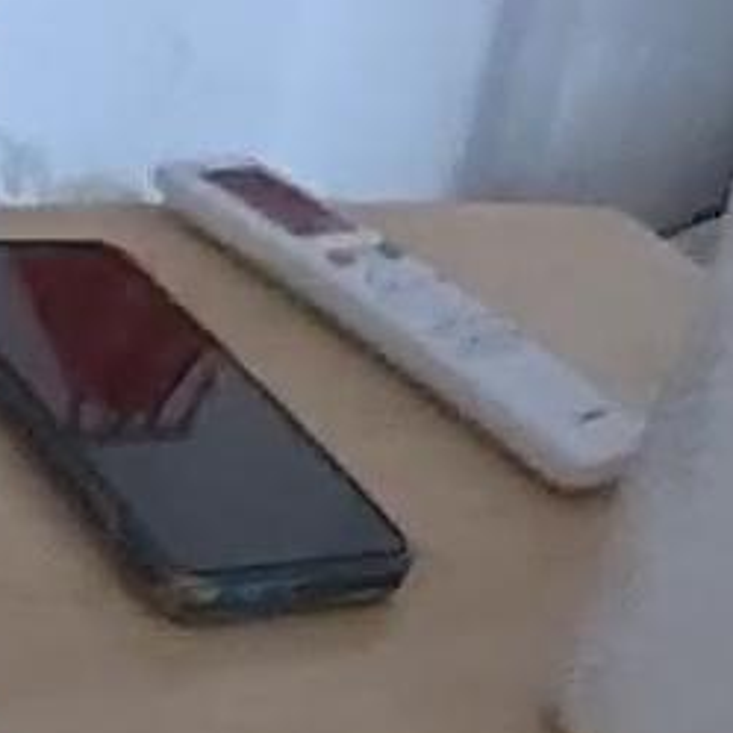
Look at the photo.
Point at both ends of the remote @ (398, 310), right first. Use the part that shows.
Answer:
(623, 473) and (164, 157)
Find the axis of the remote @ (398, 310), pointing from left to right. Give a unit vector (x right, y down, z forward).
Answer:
(0.73, 0.49, -0.48)
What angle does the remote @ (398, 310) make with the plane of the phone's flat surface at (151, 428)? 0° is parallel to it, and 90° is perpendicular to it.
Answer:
0°
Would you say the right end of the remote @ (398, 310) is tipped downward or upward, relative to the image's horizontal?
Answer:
downward
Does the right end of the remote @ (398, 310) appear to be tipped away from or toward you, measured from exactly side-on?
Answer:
toward me
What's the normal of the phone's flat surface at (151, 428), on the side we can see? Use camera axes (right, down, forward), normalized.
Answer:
(0.30, -0.86, -0.42)
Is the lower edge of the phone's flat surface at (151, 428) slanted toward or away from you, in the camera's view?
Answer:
toward me
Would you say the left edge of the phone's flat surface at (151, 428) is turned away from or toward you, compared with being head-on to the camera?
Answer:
toward me
